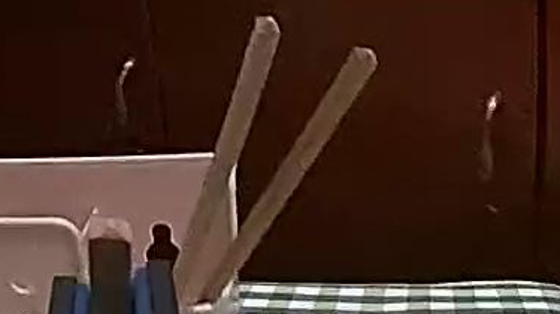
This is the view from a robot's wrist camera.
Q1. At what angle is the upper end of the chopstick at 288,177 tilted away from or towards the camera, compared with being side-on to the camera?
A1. Towards the camera by 43 deg

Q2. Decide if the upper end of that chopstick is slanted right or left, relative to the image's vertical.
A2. Right

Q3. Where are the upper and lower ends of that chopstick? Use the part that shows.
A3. 370,49 and 203,303

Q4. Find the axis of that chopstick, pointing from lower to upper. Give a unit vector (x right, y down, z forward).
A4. [0.40, -0.64, -0.65]

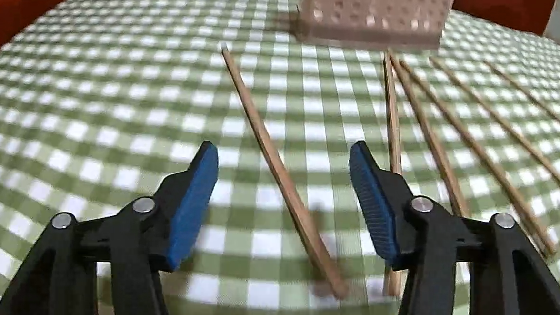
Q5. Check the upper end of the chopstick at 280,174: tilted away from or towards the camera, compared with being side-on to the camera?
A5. Away from the camera

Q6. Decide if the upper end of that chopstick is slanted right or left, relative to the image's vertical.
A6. Left

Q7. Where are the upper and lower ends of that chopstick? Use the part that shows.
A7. 224,46 and 343,298

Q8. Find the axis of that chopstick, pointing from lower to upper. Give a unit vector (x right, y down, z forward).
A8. [-0.35, -0.74, 0.58]

